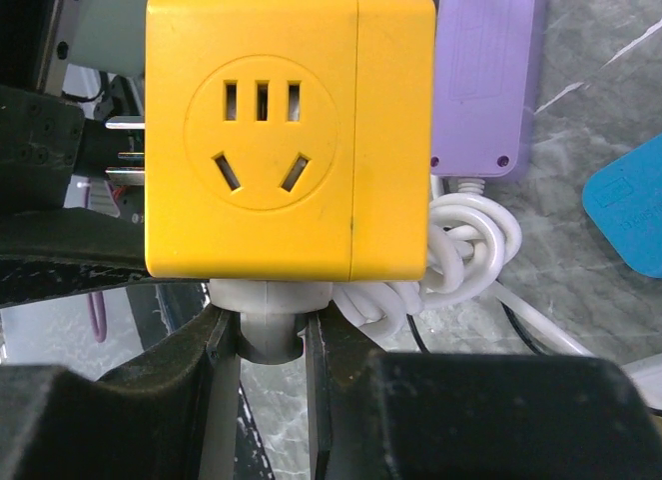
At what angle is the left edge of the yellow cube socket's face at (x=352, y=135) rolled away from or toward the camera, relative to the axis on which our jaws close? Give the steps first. Normal (right, down, forward): (0.05, 0.07, -1.00)
Line between the fingertips: (1.00, 0.00, 0.08)
Result: away from the camera by 1°
